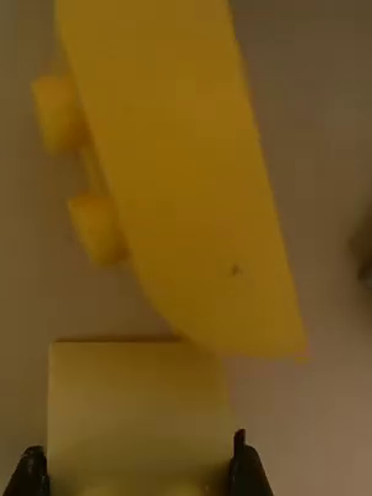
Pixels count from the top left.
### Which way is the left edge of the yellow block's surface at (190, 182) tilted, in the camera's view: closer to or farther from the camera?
Closer to the camera

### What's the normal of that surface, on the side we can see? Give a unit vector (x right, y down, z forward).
[0.26, 0.17, -0.95]

